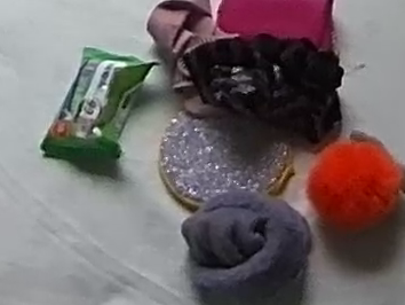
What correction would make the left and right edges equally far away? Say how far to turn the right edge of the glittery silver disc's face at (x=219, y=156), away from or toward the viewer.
turn it away from the viewer by 4°
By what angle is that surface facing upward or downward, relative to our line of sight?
up by 21°
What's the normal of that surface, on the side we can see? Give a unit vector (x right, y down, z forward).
x=-0.08, y=-0.37, z=-0.93
